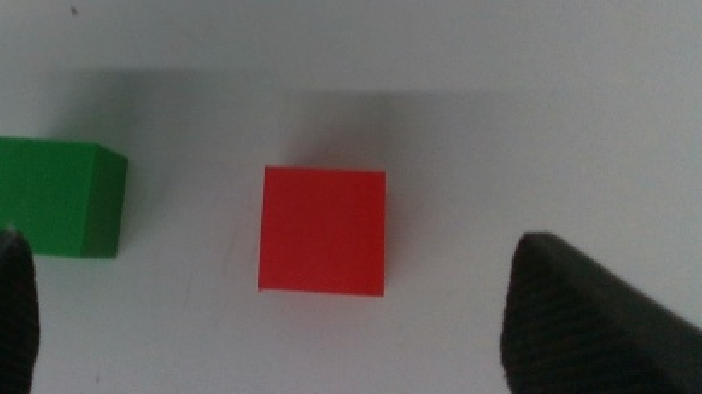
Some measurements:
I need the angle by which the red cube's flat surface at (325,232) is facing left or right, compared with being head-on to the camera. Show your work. Normal (right, down, forward): x=-0.04, y=-0.11, z=-0.99
Result: 4 degrees left
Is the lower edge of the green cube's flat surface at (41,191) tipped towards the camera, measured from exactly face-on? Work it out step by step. Normal (right, down, forward): x=0.02, y=-0.12, z=-0.99
Result: yes
